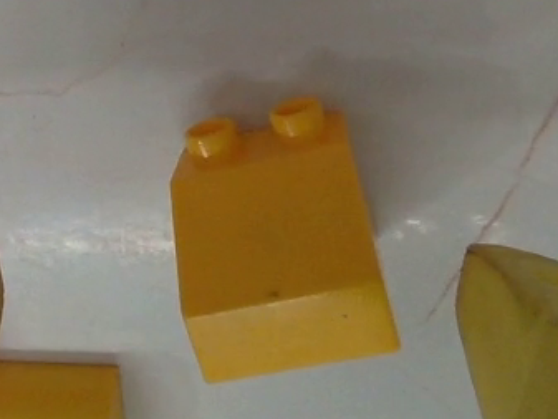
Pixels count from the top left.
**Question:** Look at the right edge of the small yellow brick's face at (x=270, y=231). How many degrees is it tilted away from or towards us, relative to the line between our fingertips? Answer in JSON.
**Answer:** {"direction": "towards", "degrees": 18}

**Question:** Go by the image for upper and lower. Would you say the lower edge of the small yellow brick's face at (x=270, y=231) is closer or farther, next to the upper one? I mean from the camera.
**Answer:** closer

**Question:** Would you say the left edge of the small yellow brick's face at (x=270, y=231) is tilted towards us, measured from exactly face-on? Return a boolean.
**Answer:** false

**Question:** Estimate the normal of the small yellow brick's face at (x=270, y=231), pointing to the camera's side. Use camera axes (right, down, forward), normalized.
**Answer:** [-0.24, -0.36, -0.90]

